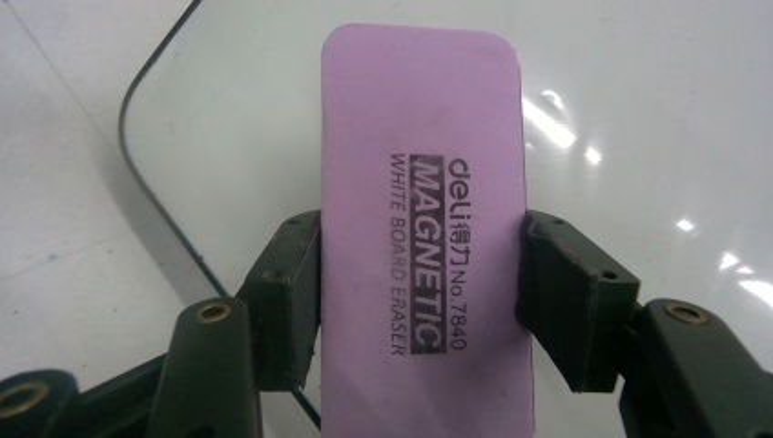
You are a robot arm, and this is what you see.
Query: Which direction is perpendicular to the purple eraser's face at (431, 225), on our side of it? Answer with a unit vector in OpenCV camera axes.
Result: [0.09, -0.06, -0.99]
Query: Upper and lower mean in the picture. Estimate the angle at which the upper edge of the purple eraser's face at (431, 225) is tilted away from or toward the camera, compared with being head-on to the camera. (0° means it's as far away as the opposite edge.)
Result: 2° away
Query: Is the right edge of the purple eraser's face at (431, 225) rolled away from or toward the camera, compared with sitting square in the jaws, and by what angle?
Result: 5° away
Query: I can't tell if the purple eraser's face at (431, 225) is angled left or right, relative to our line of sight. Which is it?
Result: Right
